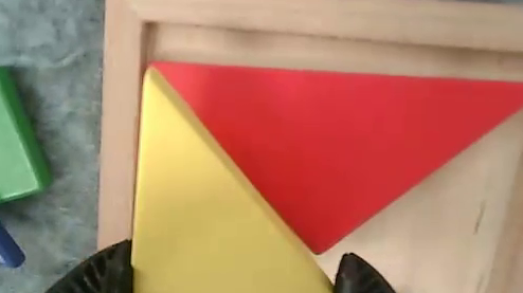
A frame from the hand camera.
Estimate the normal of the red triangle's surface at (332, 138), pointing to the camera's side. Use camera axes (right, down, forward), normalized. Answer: (0.01, 0.15, -0.99)
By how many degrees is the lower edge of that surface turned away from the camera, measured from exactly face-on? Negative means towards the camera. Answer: 8
